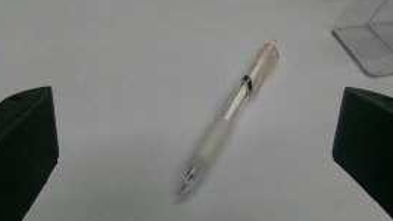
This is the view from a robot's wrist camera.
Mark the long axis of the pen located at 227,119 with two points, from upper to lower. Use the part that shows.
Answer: 277,42 and 177,194
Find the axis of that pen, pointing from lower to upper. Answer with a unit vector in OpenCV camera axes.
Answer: x=0.50, y=-0.67, z=0.55
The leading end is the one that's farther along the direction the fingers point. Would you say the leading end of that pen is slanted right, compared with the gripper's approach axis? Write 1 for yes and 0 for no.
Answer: 1
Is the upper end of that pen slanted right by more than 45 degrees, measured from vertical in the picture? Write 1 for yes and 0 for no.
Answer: 0
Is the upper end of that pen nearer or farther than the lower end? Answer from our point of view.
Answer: farther
